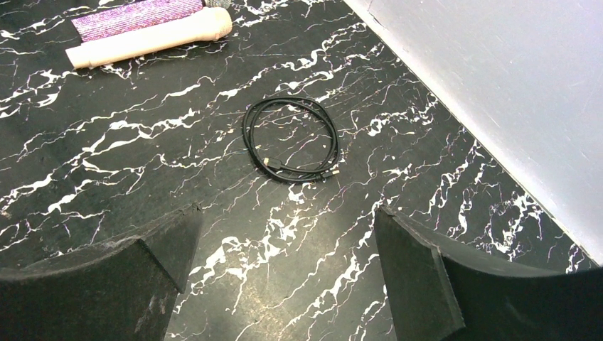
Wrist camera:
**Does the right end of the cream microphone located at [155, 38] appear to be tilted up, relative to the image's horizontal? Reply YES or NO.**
YES

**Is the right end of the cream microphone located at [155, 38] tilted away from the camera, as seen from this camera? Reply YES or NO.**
YES

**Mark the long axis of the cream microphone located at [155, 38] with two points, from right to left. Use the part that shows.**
[231, 19] and [70, 59]

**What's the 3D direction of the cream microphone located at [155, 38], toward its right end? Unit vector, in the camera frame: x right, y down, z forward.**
[0.82, -0.41, 0.39]

